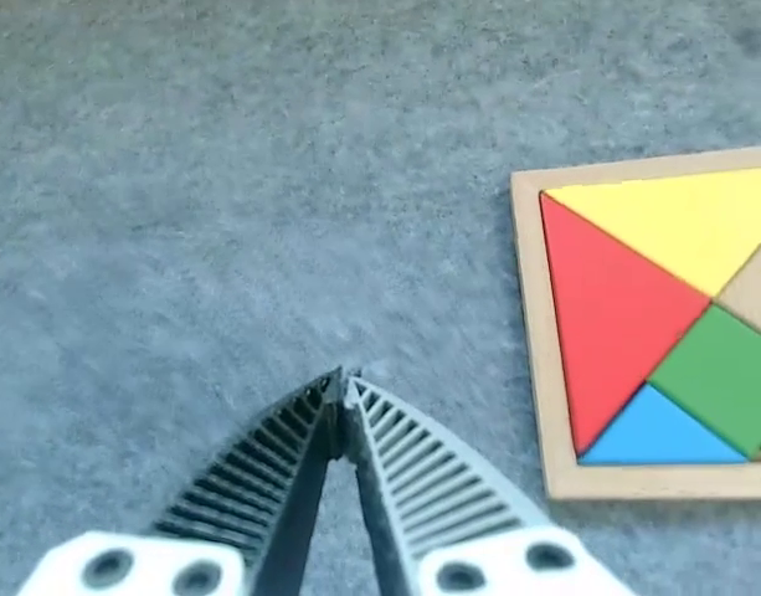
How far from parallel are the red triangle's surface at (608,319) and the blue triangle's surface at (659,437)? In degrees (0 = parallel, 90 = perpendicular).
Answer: 1°.
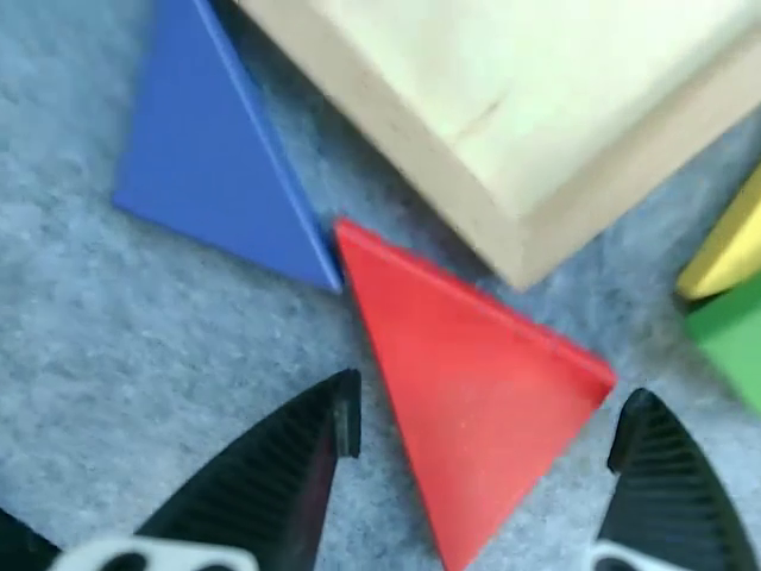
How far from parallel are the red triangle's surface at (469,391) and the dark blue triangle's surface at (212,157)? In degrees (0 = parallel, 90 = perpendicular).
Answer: 3°.
